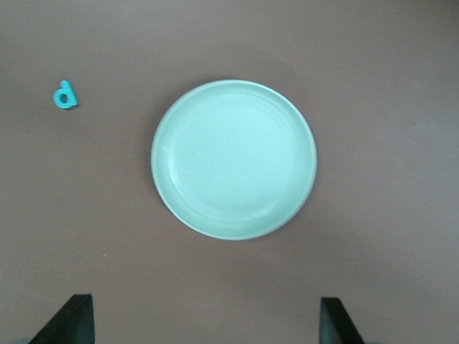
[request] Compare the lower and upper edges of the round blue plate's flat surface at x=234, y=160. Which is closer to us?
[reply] the upper edge
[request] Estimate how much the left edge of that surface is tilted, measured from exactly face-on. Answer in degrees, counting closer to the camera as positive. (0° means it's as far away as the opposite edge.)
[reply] 0
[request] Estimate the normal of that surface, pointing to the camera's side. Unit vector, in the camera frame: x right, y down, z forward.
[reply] [-0.02, 0.22, -0.98]
